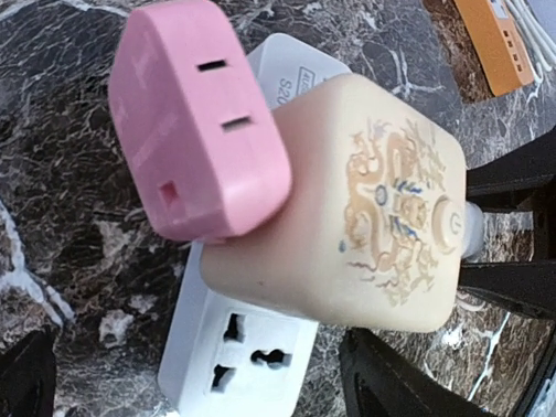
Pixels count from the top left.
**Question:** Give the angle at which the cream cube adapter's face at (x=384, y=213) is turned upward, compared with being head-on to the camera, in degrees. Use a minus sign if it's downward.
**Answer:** 6

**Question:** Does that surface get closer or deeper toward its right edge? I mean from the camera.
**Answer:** deeper

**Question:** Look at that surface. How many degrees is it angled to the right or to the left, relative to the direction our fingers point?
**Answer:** right by 22 deg

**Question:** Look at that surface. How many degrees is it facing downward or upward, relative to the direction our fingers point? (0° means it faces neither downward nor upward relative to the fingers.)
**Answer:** up by 36 deg

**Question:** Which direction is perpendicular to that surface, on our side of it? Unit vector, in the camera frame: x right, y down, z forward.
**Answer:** (0.50, -0.07, -0.86)

